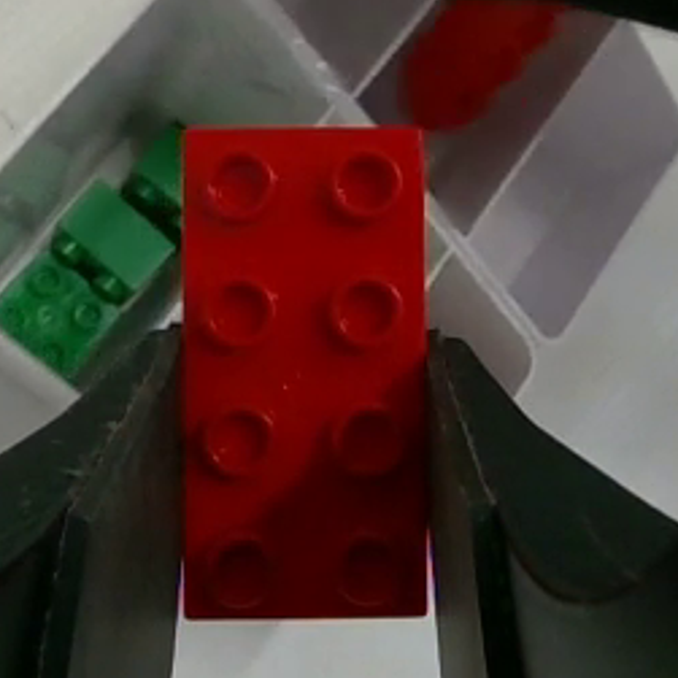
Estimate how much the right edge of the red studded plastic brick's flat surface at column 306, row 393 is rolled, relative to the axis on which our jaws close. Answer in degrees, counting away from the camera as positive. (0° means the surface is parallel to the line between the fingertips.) 2
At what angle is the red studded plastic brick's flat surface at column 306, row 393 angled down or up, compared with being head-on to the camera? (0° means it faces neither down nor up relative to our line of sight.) 3° down.
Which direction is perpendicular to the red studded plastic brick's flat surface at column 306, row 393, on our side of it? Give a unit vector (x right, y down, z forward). x=0.01, y=0.00, z=-1.00
